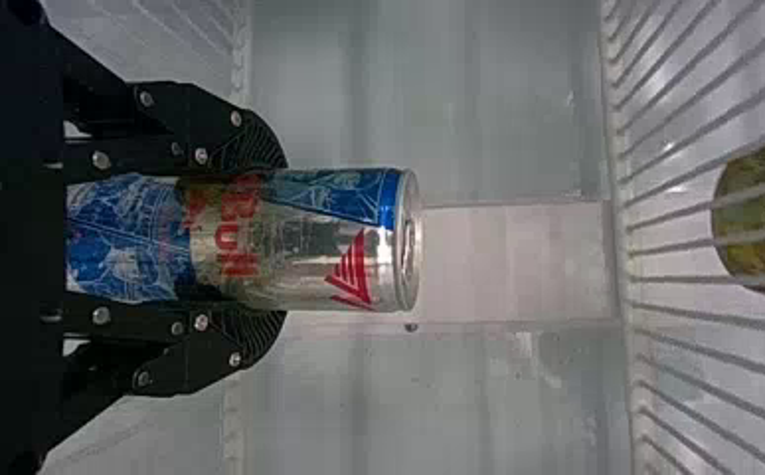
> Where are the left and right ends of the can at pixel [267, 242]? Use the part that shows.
[67, 241] and [422, 243]
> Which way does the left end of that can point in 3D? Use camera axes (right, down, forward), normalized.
[-0.98, 0.00, 0.20]
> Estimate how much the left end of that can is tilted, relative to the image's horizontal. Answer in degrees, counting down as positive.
0
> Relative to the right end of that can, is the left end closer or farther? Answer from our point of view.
farther
